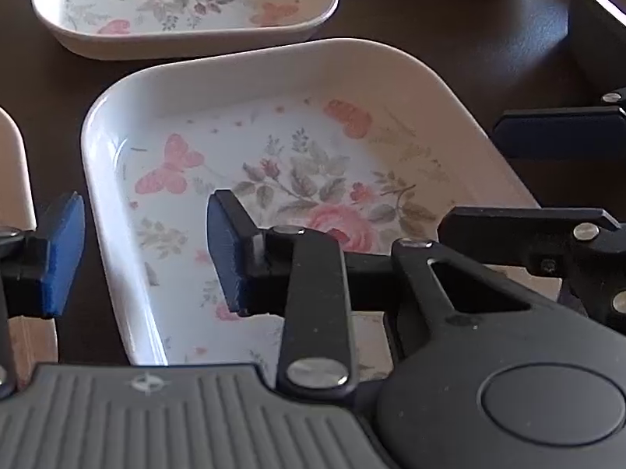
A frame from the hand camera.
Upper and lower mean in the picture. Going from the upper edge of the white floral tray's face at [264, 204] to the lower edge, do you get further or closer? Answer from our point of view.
closer
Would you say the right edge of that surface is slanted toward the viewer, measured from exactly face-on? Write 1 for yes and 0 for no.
0
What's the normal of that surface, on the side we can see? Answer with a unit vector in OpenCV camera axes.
(0.20, -0.55, -0.81)
